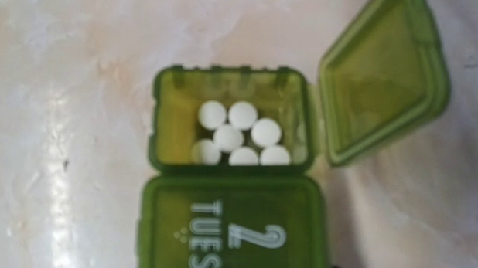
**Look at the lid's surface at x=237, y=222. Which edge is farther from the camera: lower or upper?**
The upper edge.

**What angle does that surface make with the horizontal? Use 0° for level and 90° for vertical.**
5 degrees.

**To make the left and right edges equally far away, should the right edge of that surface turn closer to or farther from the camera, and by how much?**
Turn it closer to the camera by 2 degrees.

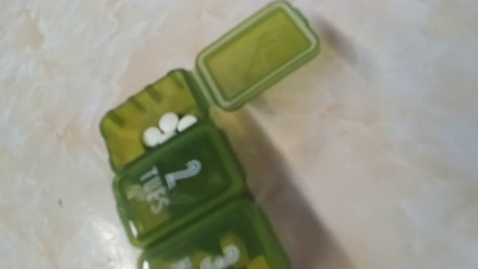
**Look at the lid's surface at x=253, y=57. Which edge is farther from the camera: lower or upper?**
The upper edge.

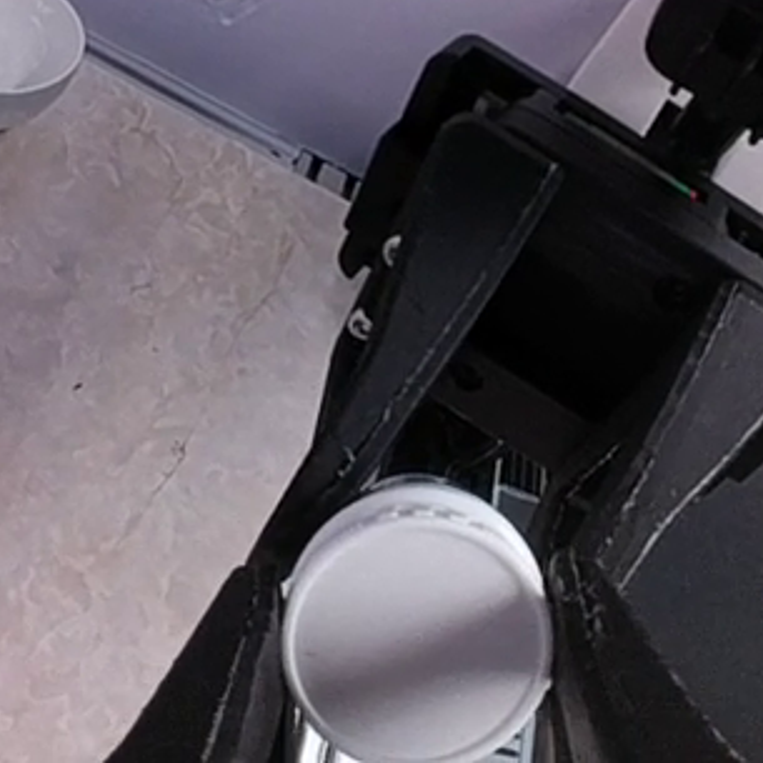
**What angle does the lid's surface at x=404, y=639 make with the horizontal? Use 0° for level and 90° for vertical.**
44 degrees.

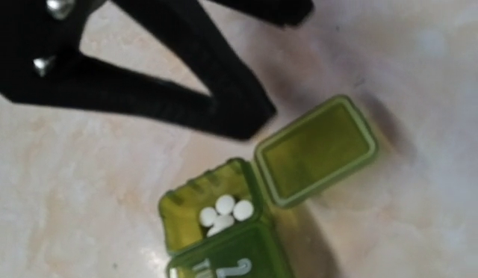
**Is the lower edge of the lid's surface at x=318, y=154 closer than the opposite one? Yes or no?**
Yes.

